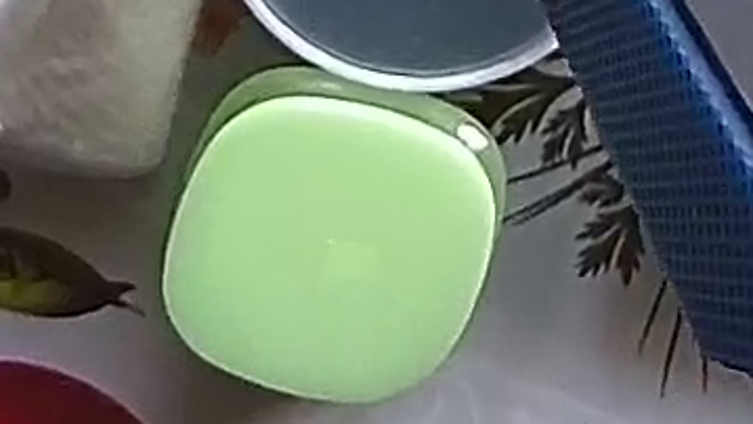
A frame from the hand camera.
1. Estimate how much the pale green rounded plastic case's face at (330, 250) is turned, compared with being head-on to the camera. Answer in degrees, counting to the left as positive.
2
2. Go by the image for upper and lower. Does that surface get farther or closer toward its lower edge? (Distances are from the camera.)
Farther
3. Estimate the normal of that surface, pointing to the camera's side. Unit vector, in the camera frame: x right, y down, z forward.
[0.00, 0.12, -0.99]
